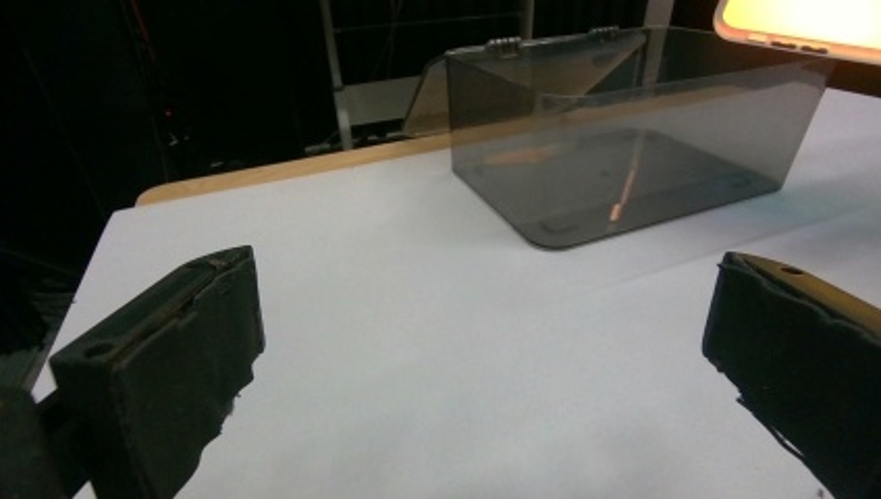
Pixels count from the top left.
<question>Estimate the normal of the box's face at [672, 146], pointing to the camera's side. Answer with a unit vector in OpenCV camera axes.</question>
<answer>[0.35, 0.52, -0.78]</answer>
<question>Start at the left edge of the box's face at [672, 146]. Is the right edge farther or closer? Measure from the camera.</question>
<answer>farther</answer>
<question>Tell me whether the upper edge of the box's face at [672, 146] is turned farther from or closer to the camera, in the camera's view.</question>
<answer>closer</answer>
